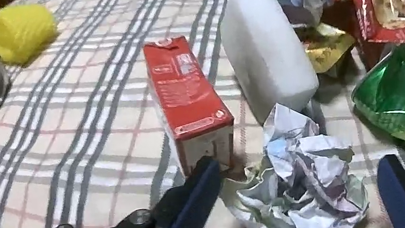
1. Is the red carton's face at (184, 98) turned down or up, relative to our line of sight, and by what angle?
up by 47 deg
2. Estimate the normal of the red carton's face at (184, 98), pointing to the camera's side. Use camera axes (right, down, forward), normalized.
[-0.06, -0.69, -0.72]
